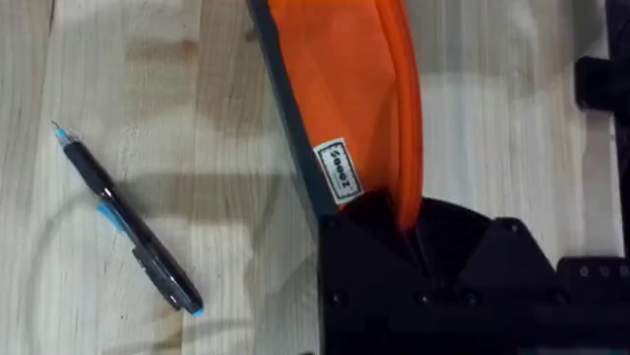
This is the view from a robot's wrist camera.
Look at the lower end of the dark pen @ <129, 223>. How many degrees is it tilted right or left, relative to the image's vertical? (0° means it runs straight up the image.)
36° right

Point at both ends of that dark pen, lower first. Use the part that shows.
<197, 315> and <54, 121>

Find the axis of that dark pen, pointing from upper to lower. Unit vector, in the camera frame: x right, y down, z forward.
(0.59, 0.81, 0.01)

